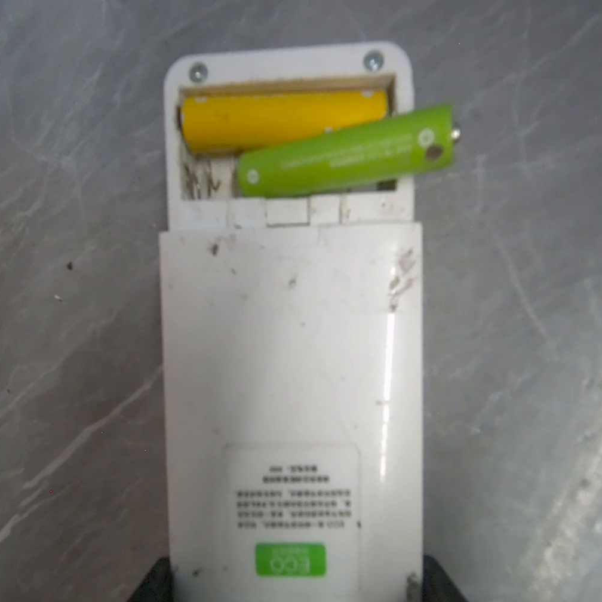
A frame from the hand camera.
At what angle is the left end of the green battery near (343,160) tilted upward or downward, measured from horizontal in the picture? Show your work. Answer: Ends: left (238,184); right (458,135)
Result: 13° down
